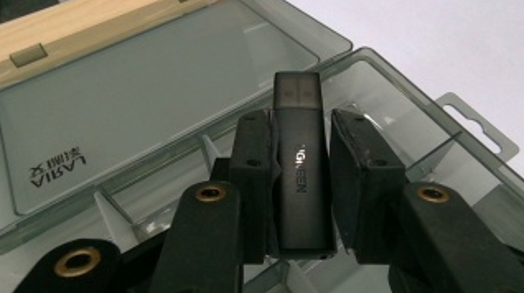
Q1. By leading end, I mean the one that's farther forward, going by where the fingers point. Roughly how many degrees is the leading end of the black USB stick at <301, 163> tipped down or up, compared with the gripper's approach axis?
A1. 43 deg up

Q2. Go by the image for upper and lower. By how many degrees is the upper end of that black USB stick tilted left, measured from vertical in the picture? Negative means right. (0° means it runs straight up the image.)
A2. 4

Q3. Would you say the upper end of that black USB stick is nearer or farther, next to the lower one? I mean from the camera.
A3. farther

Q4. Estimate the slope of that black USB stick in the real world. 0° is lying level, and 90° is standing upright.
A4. 4 deg

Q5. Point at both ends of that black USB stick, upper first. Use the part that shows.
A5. <294, 72> and <307, 258>

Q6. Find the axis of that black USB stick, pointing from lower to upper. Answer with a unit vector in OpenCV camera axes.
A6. [-0.01, -0.88, 0.47]

